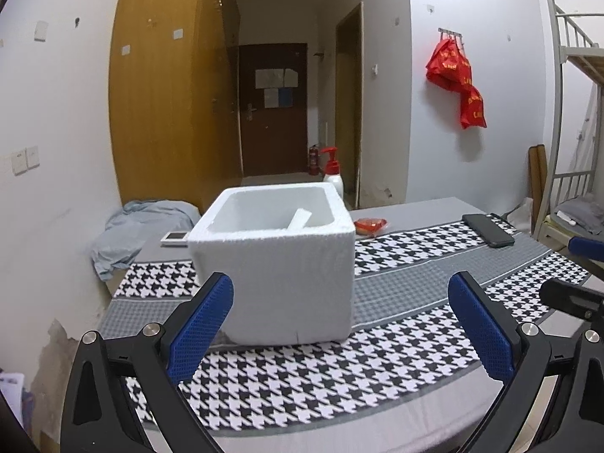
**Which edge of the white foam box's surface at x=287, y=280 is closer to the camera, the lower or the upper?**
the upper edge

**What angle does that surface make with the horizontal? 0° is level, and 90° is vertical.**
90 degrees

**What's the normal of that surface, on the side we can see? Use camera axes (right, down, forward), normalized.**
(0.03, 0.43, -0.90)

